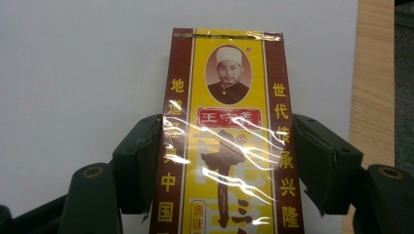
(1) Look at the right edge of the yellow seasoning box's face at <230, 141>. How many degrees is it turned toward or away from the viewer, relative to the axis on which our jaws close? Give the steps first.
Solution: Normal (right, down, forward): [0.01, -0.34, -0.94]
Line between the fingertips: [1.00, 0.01, 0.01]
Result: 0 deg
